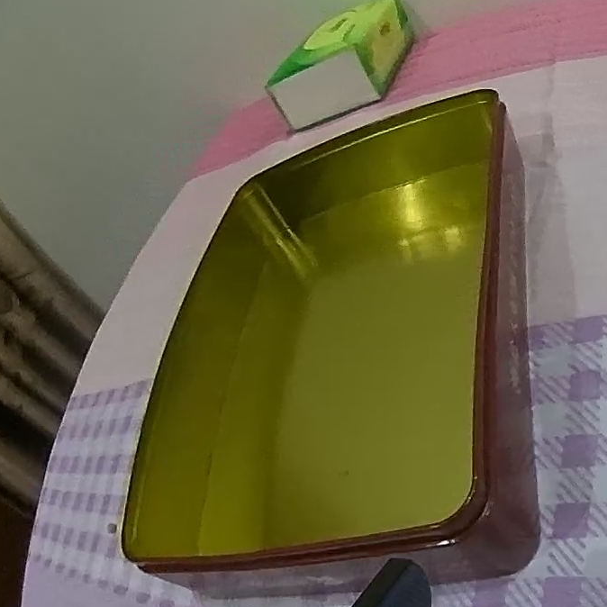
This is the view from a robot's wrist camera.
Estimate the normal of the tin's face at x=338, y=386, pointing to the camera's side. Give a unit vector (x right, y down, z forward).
x=-0.56, y=-0.60, z=-0.56
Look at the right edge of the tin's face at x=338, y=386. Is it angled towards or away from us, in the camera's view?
Towards
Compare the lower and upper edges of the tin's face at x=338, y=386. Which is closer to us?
Lower
